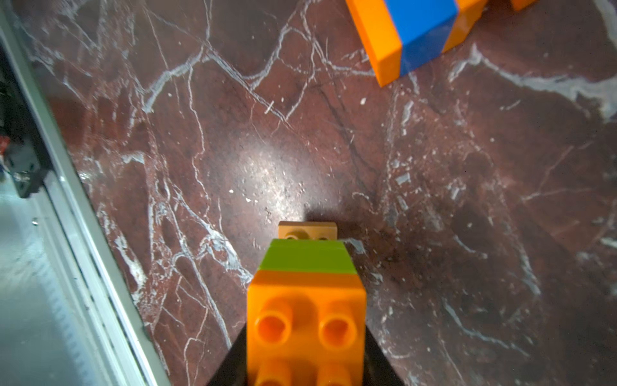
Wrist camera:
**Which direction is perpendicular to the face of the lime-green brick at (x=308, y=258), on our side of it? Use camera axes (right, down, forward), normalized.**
(0.03, -0.99, -0.13)

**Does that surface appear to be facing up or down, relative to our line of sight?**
up

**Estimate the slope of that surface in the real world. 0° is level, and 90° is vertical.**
89°

